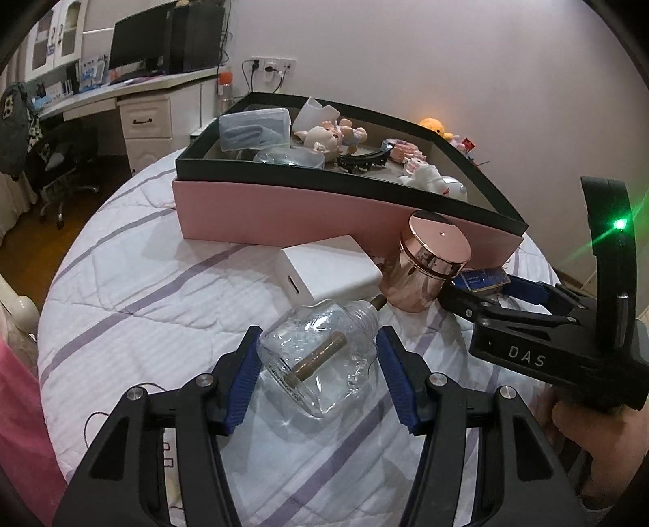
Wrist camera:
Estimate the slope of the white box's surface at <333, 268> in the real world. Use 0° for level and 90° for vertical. 2°.
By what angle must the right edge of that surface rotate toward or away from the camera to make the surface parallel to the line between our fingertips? Turn it 13° toward the camera.
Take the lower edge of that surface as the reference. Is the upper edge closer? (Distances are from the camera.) No.
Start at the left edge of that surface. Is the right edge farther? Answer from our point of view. Yes.
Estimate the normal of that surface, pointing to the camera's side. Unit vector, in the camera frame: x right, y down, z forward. x=0.25, y=-0.66, z=-0.71
